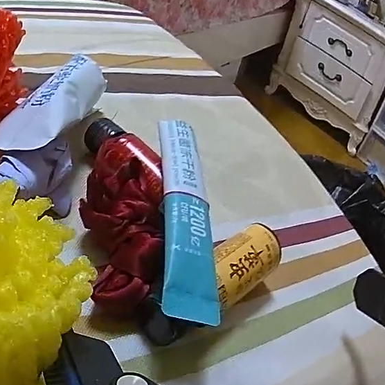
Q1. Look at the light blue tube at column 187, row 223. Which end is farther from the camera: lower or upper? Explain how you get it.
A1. Ends: upper column 173, row 119; lower column 192, row 327
Axis, lower to upper (right, down, forward): x=-0.10, y=-0.76, z=0.64
Result: the upper end

